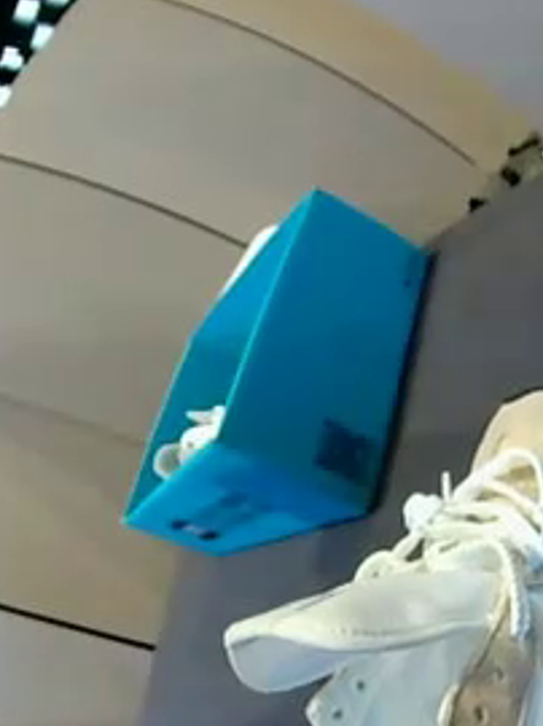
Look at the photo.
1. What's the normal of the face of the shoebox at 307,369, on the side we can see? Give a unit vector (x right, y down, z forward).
x=0.43, y=-0.38, z=-0.82
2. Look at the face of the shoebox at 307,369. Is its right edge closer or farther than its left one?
Farther.
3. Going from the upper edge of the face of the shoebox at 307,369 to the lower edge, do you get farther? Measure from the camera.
No.
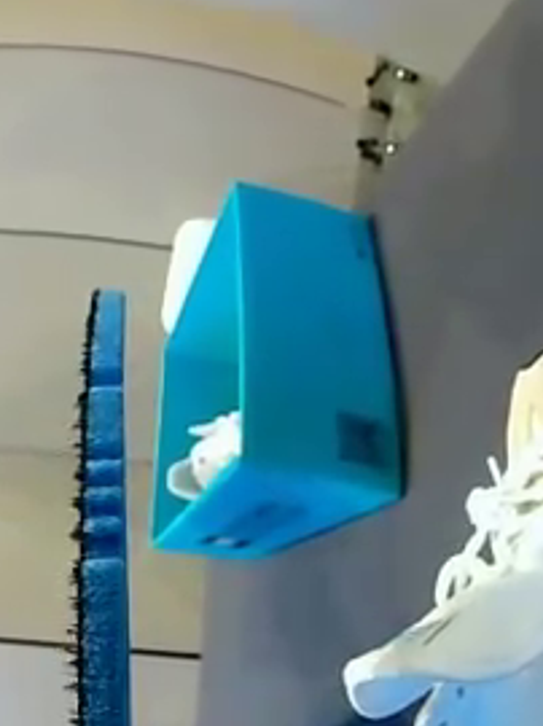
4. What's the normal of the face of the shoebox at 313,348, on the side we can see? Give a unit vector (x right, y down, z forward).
x=0.37, y=-0.47, z=-0.80
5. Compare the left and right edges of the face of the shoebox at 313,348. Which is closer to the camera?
Left.
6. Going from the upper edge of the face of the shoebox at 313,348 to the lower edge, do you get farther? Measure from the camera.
No.
